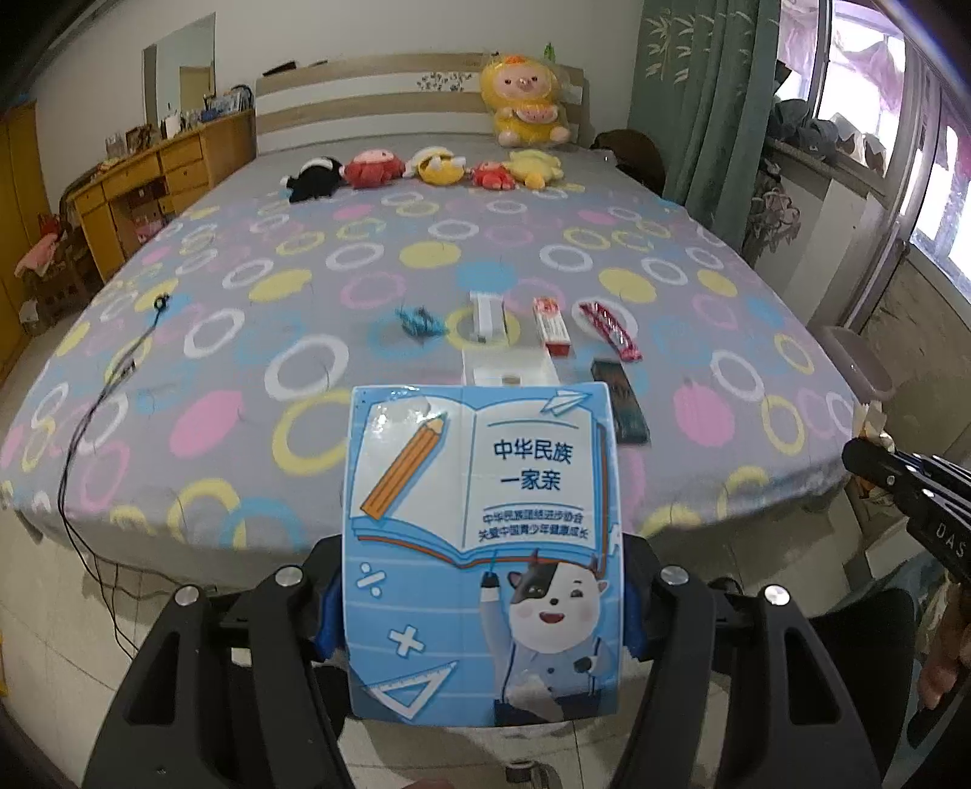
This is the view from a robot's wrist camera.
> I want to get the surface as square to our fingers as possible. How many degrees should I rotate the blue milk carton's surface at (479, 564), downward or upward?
turn it downward by 35°
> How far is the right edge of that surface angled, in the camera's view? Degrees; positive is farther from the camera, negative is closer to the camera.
-1
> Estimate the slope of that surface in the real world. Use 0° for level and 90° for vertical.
21°
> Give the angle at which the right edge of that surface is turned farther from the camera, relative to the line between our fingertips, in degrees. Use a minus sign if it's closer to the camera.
-1
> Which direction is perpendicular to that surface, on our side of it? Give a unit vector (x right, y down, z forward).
(0.00, -0.36, -0.93)
